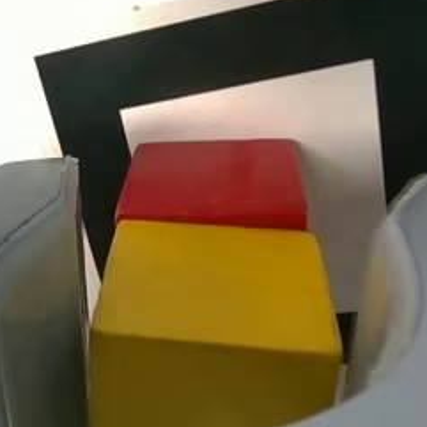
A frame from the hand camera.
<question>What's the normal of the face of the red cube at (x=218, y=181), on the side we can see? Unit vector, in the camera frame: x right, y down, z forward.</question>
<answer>[-0.01, -0.89, -0.46]</answer>
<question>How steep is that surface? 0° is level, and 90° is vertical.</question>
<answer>90 degrees</answer>
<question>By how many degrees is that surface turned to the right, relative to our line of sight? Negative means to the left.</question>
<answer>-1</answer>
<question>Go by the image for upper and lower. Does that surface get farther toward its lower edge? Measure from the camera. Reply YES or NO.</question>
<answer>NO</answer>
